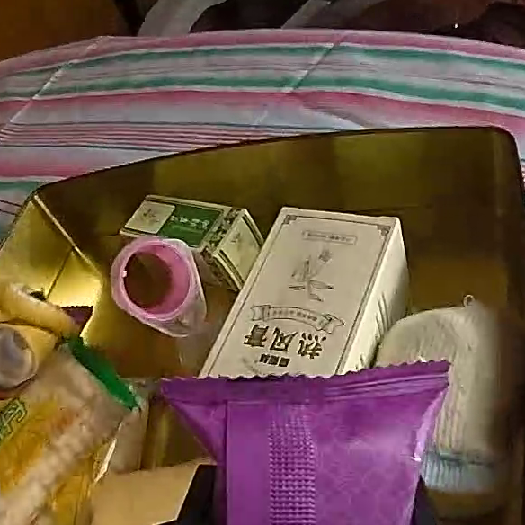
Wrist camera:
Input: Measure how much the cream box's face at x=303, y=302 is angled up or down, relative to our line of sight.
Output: 37° up
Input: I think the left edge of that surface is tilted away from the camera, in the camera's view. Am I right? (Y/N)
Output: Y
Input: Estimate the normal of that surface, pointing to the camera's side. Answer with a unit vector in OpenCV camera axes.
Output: (-0.32, -0.64, -0.70)
